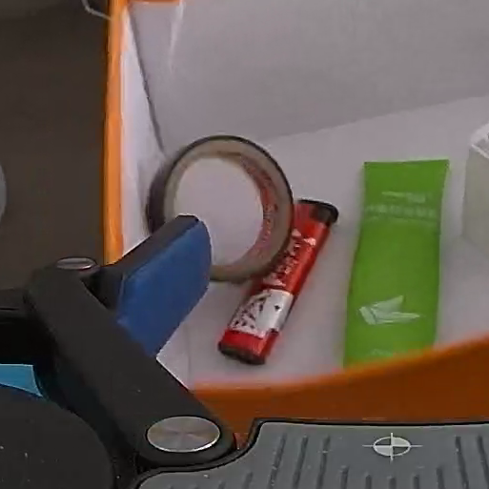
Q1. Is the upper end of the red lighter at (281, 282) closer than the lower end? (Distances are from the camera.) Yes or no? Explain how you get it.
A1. Ends: upper (327, 203); lower (235, 360)
Axis, lower to upper (right, down, forward): x=0.48, y=-0.74, z=0.46
Result: no

